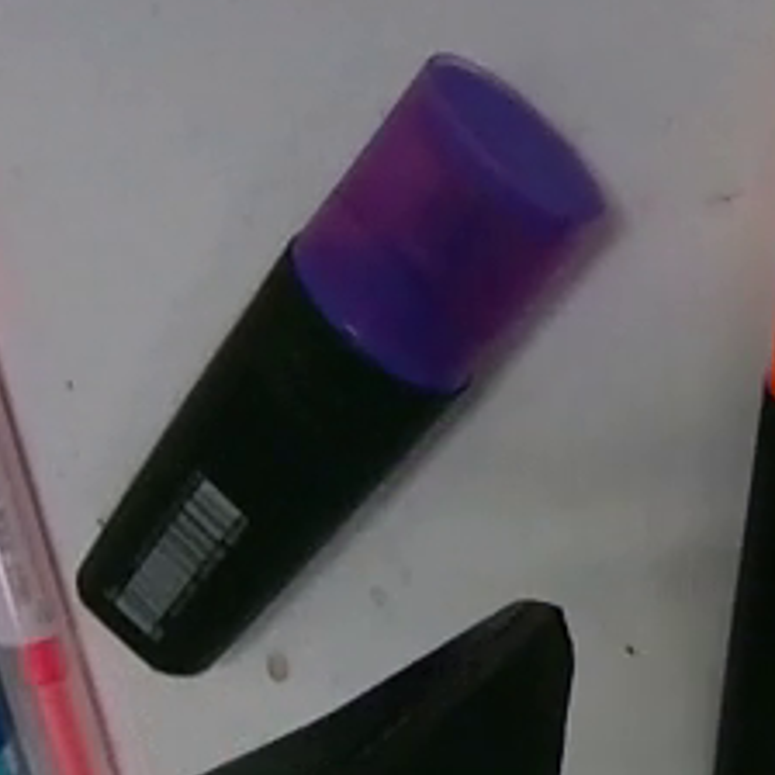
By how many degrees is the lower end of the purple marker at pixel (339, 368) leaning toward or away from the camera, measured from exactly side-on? Away by 42°.
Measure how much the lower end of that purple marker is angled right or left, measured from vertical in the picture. Left by 38°.
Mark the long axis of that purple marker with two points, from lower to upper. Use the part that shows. (122, 647) and (540, 112)
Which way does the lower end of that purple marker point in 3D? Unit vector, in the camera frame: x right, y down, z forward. (-0.48, 0.61, 0.63)
